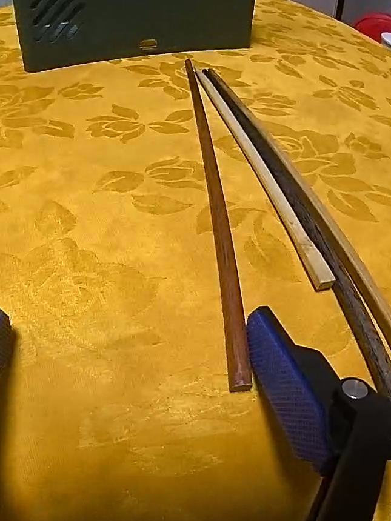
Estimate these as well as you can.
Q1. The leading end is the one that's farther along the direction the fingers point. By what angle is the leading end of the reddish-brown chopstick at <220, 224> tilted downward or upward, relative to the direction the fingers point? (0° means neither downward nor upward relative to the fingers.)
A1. up by 30 degrees

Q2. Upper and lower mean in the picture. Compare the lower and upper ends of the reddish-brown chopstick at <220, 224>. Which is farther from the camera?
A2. upper

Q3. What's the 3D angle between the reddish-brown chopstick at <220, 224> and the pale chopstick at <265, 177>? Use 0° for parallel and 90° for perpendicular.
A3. 10 degrees

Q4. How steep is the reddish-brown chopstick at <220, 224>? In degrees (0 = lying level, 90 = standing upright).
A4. 0 degrees

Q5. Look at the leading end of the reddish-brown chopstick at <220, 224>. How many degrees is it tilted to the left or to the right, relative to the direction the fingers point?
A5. right by 4 degrees

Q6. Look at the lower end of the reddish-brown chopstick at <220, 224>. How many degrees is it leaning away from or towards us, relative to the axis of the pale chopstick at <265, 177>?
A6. towards by 3 degrees

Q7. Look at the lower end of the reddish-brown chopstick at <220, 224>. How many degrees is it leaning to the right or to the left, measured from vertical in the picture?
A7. right by 9 degrees

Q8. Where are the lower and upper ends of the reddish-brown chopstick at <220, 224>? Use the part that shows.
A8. <240, 390> and <187, 59>

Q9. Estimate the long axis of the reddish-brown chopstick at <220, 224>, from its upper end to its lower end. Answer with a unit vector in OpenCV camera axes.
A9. x=0.07, y=0.78, z=-0.62

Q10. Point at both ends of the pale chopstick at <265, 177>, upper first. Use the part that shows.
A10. <195, 71> and <325, 289>

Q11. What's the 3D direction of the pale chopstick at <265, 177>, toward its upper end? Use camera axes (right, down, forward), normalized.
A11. x=-0.23, y=-0.77, z=0.59

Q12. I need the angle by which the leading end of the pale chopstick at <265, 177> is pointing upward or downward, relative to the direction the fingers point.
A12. up by 29 degrees

